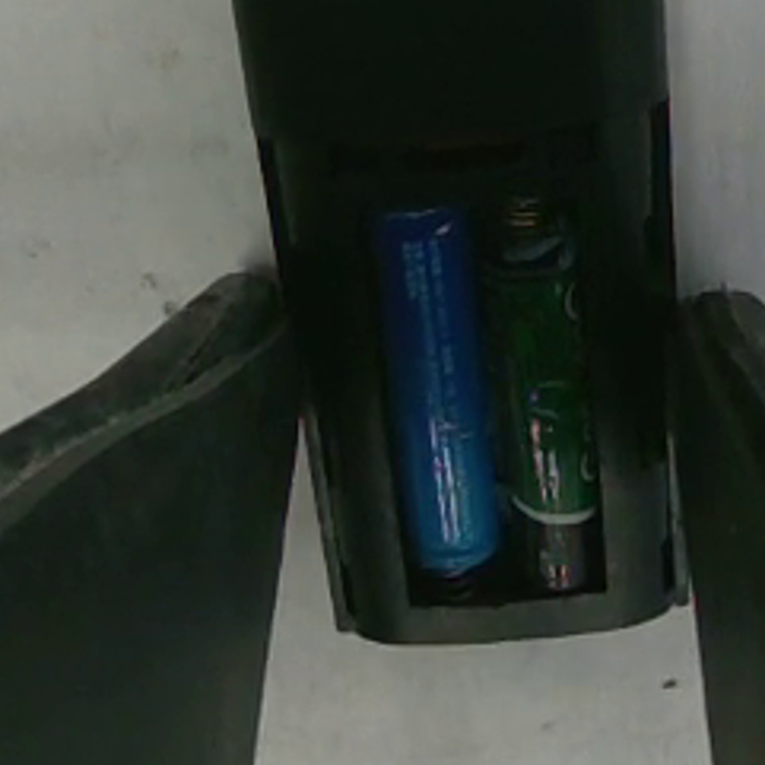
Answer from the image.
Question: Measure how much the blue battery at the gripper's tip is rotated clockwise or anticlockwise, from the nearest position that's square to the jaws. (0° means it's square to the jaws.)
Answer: anticlockwise by 5 degrees

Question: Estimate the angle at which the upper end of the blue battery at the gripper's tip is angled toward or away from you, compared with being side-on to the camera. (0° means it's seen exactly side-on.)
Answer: toward by 31 degrees

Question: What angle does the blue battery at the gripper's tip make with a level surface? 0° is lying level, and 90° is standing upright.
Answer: 1 degree

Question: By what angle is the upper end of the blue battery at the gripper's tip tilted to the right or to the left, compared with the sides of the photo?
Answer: left by 6 degrees

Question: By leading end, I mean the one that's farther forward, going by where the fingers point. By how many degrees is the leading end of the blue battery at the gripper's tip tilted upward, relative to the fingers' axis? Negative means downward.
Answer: 61

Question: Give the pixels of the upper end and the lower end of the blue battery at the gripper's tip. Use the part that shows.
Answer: column 419, row 210 and column 455, row 576

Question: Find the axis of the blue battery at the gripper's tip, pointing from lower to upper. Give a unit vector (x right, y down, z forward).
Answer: [-0.10, -0.86, -0.49]

